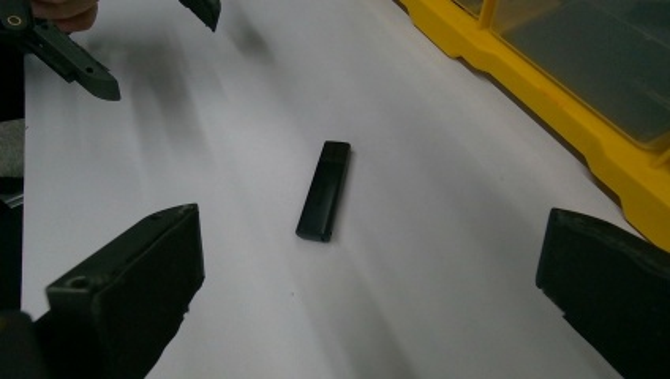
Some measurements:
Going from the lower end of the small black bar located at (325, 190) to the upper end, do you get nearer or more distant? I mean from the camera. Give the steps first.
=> Ends: upper (339, 140); lower (311, 240)
Axis, lower to upper (right, down, forward): [0.22, -0.84, 0.50]
Result: More distant
